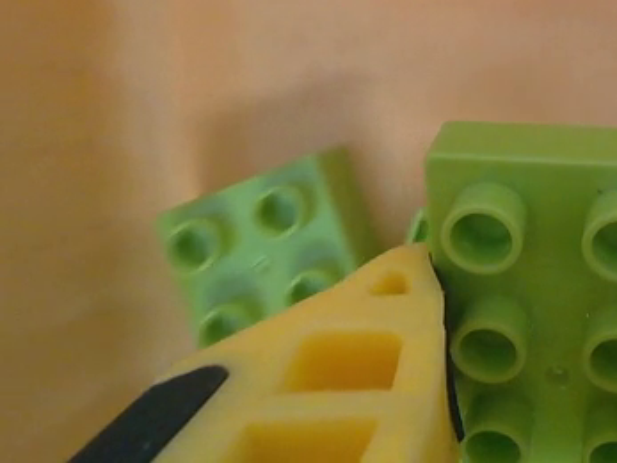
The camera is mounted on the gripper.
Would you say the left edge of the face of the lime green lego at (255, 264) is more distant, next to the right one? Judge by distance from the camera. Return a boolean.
True
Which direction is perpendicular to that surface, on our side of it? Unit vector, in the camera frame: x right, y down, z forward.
(-0.29, 0.18, -0.94)
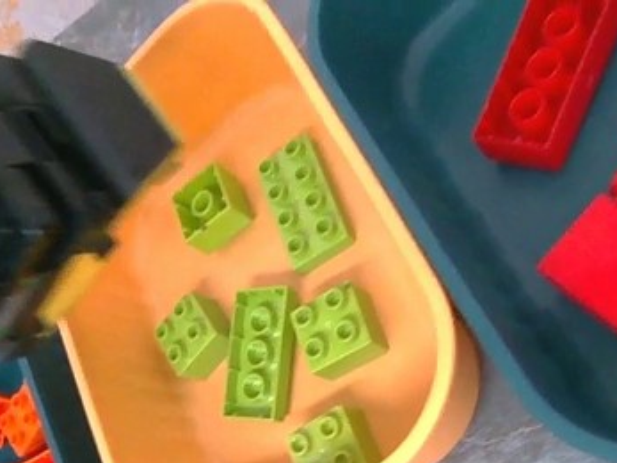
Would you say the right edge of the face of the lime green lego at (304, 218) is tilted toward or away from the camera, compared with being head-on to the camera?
Toward the camera
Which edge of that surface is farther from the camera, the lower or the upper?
The upper edge
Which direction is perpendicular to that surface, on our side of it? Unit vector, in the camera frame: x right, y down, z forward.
(-0.55, -0.33, -0.77)
